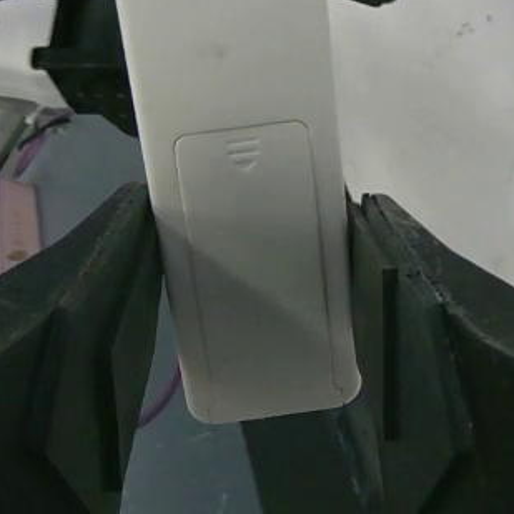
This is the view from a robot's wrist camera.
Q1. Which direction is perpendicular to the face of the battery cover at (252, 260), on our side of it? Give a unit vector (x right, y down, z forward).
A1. x=0.06, y=0.49, z=-0.87

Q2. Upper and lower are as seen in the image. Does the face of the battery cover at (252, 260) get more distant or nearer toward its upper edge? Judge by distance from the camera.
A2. nearer

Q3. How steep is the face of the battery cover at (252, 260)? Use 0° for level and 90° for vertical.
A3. 68 deg

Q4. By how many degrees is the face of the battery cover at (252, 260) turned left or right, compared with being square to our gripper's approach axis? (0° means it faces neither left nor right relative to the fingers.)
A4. 5 deg right

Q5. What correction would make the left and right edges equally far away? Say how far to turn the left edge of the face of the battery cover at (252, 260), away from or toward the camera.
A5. turn it 4 deg away from the camera

